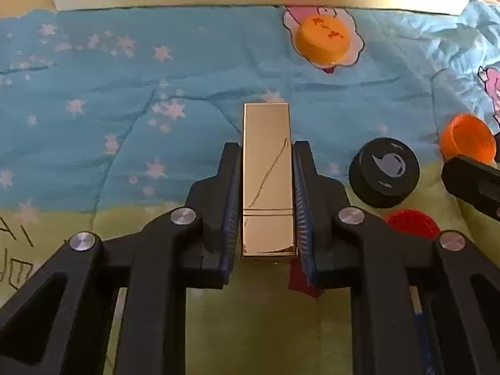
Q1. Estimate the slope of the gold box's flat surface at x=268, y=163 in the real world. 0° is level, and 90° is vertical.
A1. 7°

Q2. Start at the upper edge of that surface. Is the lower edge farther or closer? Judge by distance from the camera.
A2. closer

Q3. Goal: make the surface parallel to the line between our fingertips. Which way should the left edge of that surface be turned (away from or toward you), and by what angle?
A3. turn it away from me by 1°

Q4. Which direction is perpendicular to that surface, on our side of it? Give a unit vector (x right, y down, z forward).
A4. (-0.02, -0.37, -0.93)

